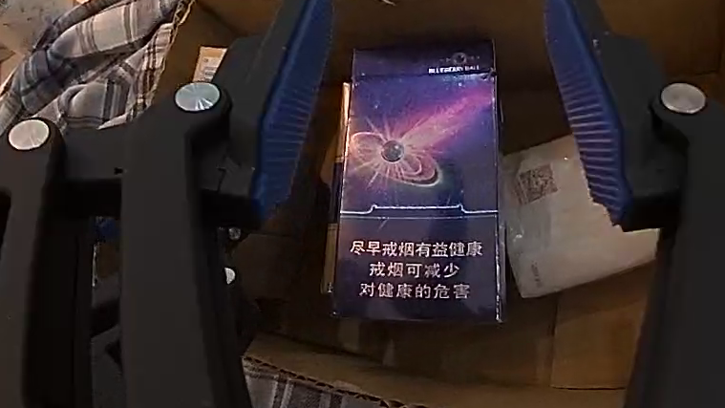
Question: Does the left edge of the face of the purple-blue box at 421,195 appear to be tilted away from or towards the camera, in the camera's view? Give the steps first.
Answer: Normal (right, down, forward): x=-0.30, y=-0.21, z=-0.93
Result: Away

